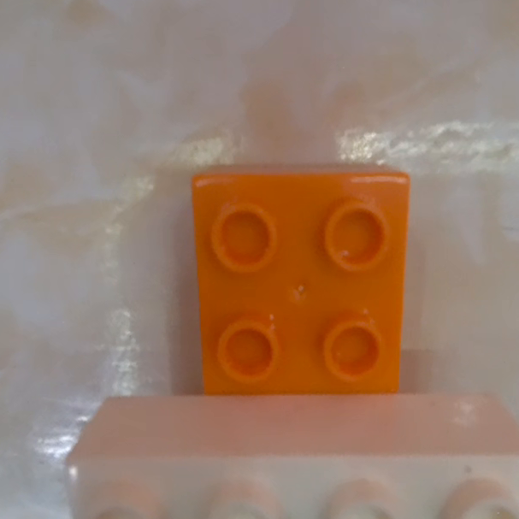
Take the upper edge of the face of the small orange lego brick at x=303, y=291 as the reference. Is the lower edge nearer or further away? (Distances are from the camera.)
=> further away
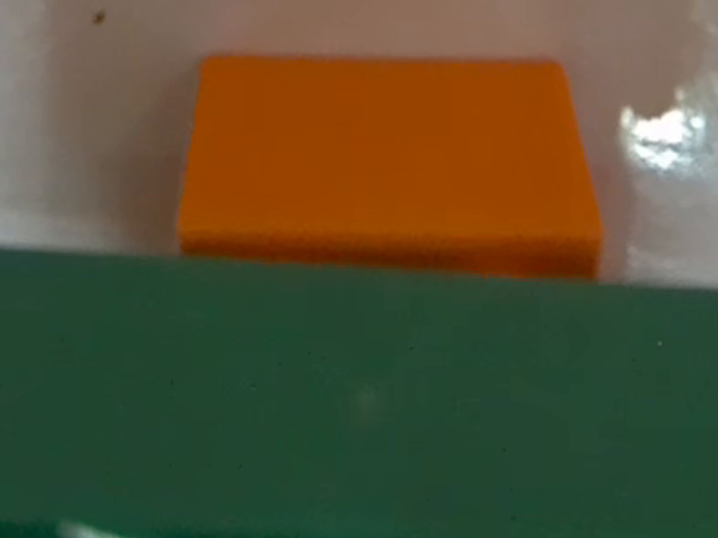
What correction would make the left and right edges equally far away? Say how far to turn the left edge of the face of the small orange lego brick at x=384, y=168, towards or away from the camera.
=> turn it 5 degrees away from the camera
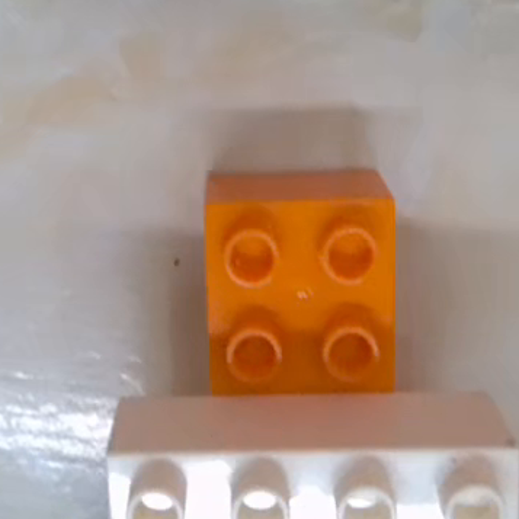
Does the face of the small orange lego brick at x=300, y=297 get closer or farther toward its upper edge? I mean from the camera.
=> closer
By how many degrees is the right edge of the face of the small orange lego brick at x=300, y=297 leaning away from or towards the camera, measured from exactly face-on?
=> 7 degrees away from the camera
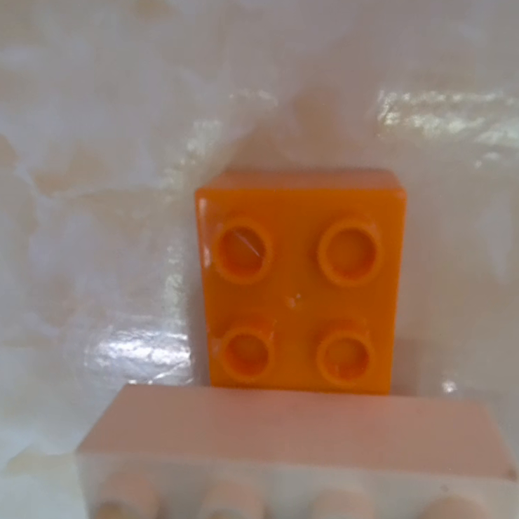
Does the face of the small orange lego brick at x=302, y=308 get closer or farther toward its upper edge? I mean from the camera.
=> closer
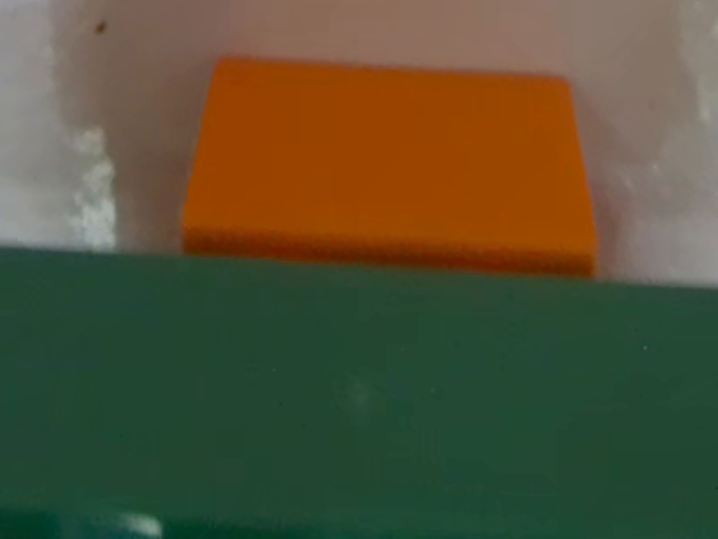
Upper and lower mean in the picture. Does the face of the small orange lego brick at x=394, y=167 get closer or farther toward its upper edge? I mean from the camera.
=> farther
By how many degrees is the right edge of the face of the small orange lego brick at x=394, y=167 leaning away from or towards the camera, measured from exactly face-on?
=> 5 degrees away from the camera
